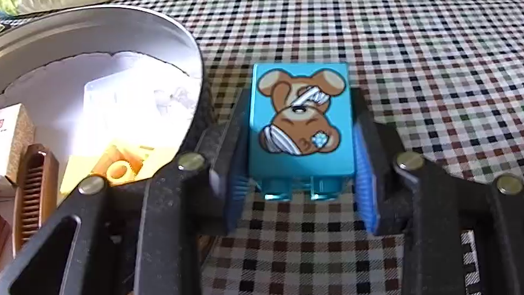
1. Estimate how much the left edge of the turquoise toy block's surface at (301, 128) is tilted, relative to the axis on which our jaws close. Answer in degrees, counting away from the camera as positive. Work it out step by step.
Normal (right, down, forward): x=-0.09, y=-0.21, z=-0.97
Line between the fingertips: x=1.00, y=0.02, z=-0.10
Result: 0
